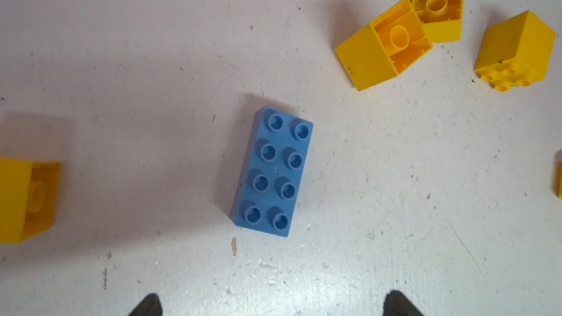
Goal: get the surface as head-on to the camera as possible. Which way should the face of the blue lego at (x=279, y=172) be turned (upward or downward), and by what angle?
0°.
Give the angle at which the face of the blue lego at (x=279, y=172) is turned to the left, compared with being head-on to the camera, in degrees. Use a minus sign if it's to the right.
-16
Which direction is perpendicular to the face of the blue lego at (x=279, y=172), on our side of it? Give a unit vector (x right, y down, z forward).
(0.28, -0.04, -0.96)
